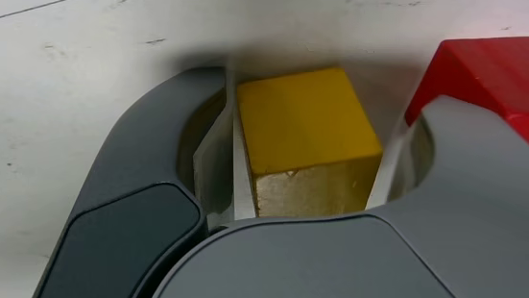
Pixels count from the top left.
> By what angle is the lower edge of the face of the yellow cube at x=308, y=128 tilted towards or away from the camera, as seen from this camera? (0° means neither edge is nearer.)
36 deg towards the camera.
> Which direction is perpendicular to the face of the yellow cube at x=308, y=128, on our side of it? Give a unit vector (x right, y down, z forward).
x=-0.03, y=-0.55, z=-0.84
